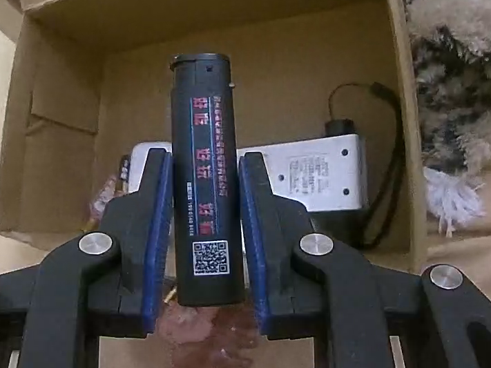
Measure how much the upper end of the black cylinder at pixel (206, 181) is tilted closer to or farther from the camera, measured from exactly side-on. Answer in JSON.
{"direction": "farther", "degrees": 12}
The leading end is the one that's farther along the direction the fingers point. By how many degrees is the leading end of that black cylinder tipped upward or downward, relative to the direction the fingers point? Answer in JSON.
{"direction": "up", "degrees": 47}
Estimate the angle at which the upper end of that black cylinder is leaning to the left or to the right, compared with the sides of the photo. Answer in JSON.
{"direction": "left", "degrees": 3}
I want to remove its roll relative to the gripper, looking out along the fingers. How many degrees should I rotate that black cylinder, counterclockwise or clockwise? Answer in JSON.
{"turn": "CW", "degrees": 4}
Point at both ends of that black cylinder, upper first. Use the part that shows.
(200, 54) and (213, 308)
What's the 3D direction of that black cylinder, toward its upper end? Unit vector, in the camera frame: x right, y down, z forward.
[-0.08, -0.98, 0.18]
